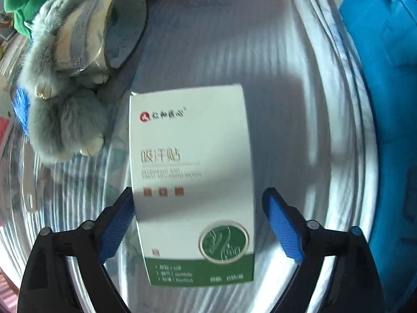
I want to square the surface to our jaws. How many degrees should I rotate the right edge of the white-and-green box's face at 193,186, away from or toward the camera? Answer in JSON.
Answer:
{"turn": "away", "degrees": 1}
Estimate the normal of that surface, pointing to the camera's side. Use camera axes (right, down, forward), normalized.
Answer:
x=0.03, y=-0.07, z=-1.00
